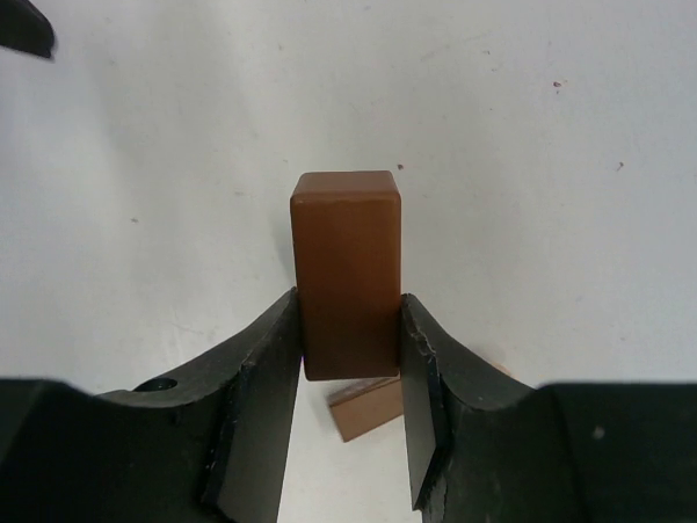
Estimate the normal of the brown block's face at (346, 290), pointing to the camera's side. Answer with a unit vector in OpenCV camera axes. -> (0.06, 0.40, -0.92)
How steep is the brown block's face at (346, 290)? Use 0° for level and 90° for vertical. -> 26°
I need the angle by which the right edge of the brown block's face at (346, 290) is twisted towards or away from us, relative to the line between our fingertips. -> 6° away
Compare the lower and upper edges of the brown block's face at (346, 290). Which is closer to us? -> Upper
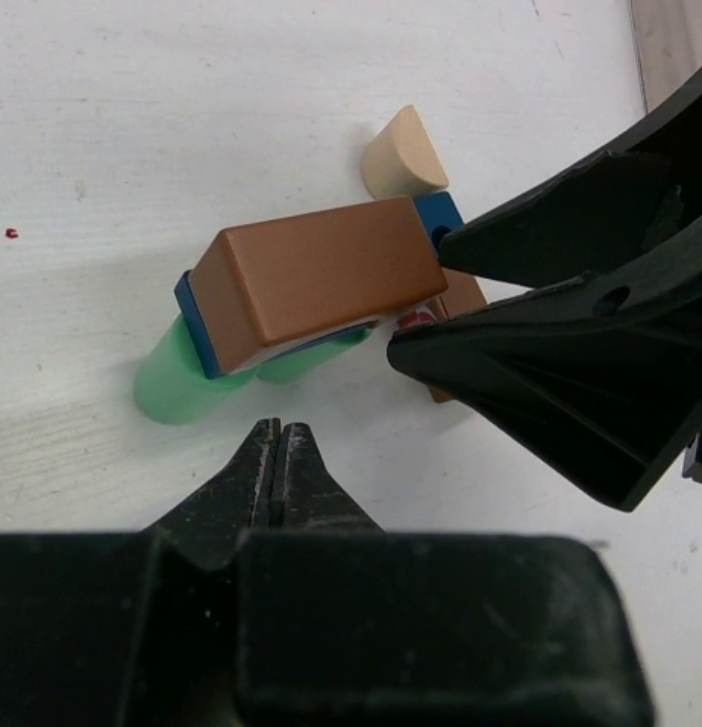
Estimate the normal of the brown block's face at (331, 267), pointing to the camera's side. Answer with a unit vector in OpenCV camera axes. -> (0.49, -0.26, -0.83)
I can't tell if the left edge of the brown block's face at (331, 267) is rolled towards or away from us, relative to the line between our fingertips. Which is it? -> Towards
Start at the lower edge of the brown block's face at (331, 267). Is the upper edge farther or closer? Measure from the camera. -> Farther
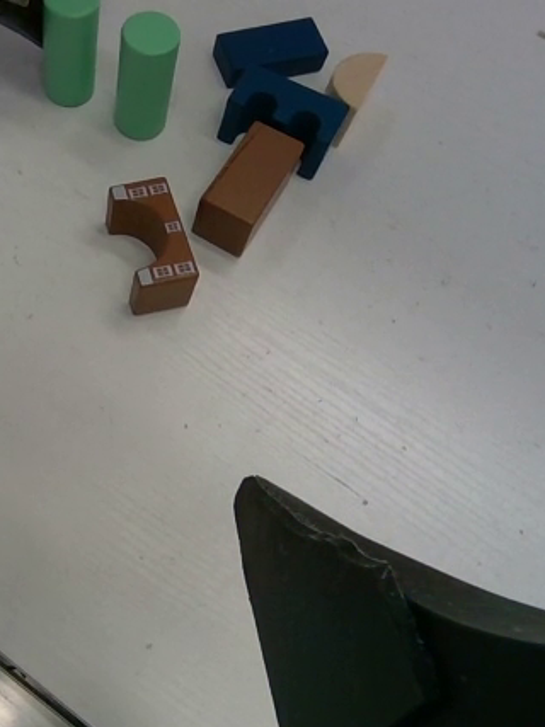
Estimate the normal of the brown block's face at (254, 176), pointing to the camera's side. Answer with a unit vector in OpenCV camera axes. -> (0.29, -0.38, -0.88)
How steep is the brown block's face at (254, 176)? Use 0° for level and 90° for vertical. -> 1°
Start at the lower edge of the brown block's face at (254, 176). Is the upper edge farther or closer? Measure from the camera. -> Farther
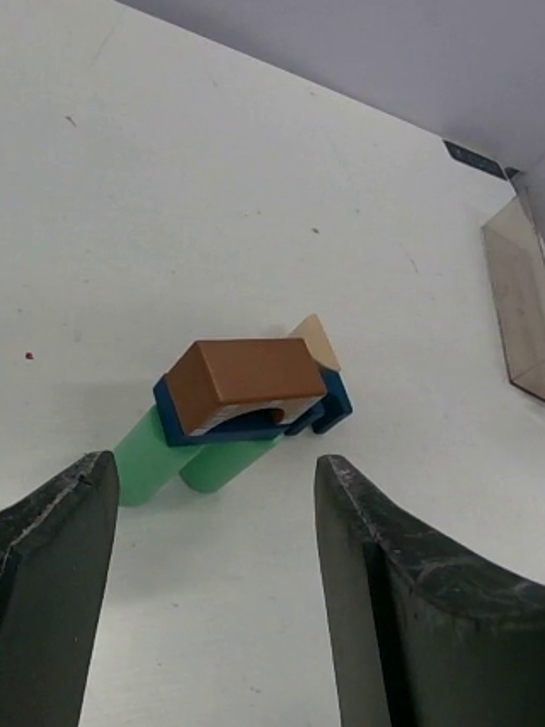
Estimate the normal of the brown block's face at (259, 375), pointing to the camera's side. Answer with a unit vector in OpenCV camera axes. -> (0.54, -0.53, -0.66)
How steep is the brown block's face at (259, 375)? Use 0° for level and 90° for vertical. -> 1°
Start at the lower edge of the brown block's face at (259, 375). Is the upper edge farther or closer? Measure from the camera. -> Farther
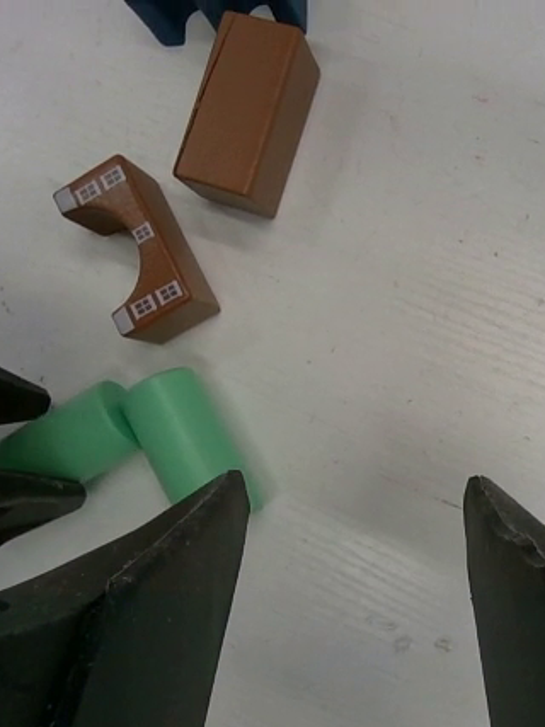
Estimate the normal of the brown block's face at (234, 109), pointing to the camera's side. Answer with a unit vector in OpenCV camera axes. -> (-0.28, -0.06, -0.96)
